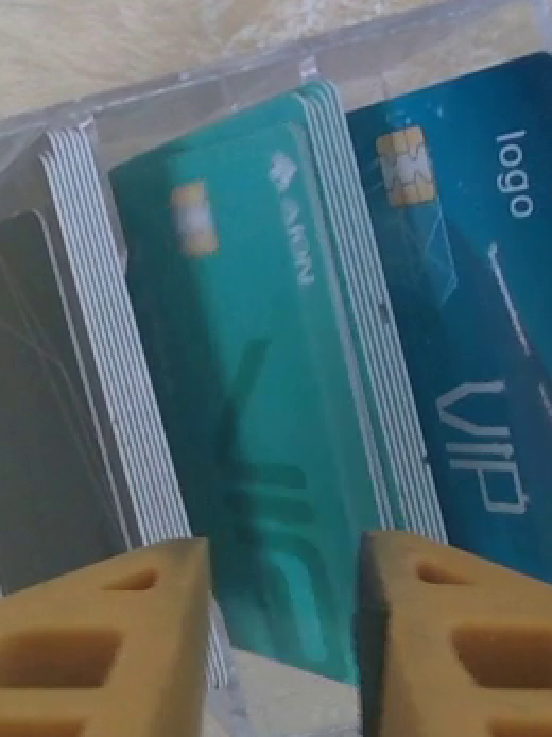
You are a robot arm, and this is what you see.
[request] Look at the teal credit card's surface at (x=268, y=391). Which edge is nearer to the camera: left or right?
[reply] The right edge
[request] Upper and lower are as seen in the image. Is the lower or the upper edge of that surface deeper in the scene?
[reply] The lower edge
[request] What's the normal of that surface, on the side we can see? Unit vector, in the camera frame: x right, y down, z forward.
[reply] [-0.59, 0.29, -0.76]
